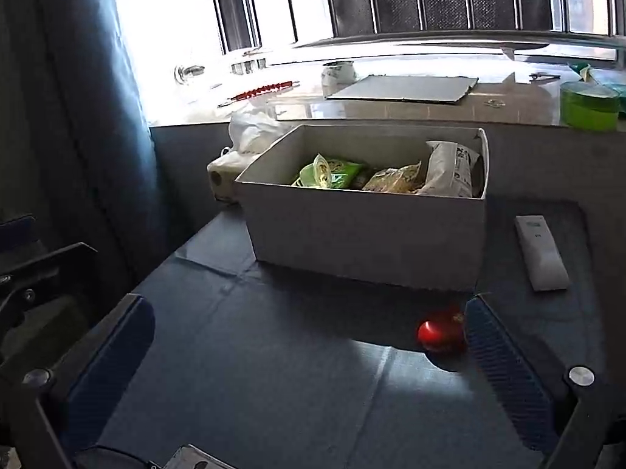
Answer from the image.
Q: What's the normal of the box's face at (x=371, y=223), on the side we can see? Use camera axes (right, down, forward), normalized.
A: [-0.44, 0.54, -0.72]
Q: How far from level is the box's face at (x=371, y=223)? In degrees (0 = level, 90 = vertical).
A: 89°.
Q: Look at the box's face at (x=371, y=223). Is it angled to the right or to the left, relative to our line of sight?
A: Left.
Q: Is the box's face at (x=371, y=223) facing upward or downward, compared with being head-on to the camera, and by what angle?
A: Down by 33°.
